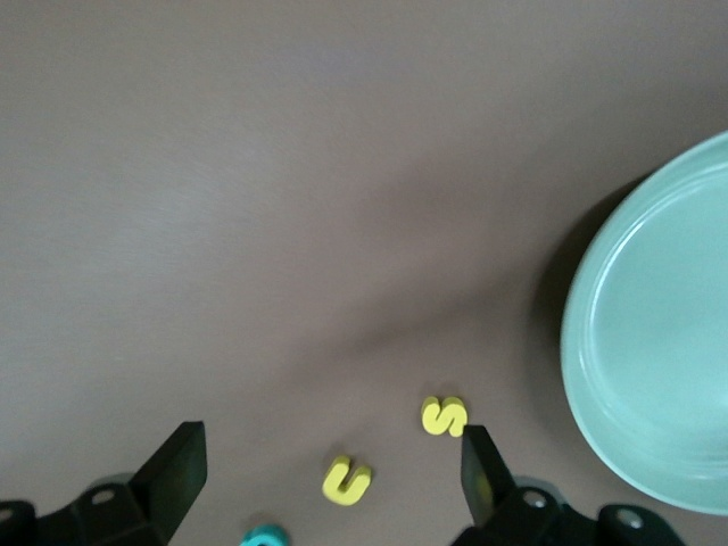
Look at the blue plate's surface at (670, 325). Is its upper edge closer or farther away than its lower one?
closer
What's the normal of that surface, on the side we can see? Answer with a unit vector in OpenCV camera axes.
x=0.00, y=0.19, z=-0.98
